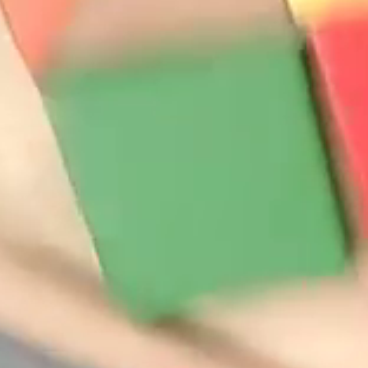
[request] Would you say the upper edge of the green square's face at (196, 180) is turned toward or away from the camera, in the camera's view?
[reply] toward
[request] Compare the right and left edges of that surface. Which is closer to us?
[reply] right
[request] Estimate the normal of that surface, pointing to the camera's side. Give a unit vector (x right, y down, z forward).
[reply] x=-0.25, y=0.22, z=-0.94
